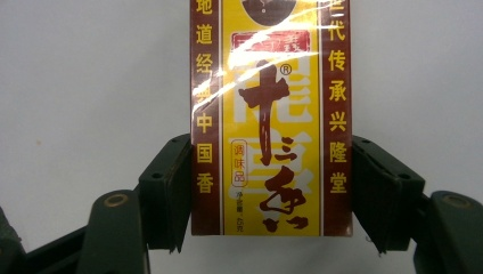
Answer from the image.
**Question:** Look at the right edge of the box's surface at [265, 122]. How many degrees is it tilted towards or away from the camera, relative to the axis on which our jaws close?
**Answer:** Towards the camera by 6 degrees

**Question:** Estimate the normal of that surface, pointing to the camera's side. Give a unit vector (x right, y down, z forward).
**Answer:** (-0.11, 0.01, -0.99)

